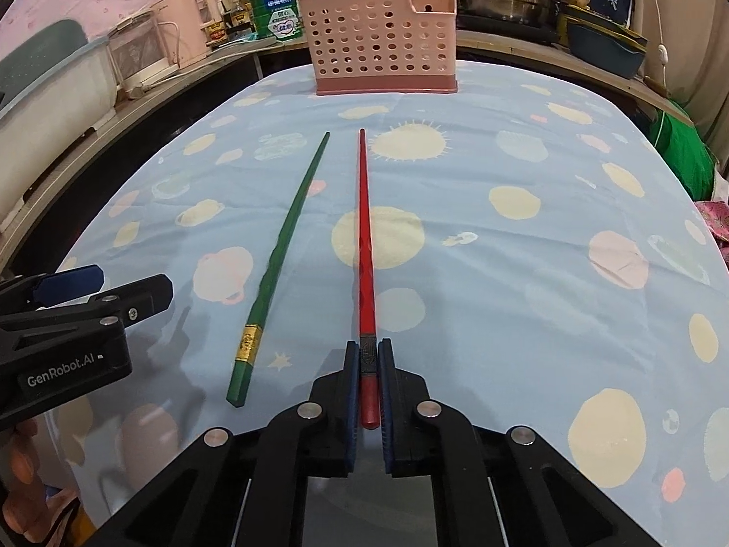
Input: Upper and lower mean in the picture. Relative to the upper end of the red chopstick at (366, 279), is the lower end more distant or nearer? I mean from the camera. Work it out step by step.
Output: Ends: lower (371, 429); upper (361, 129)
Axis, upper to lower (right, down, forward): (0.02, 0.76, -0.65)
Result: Nearer
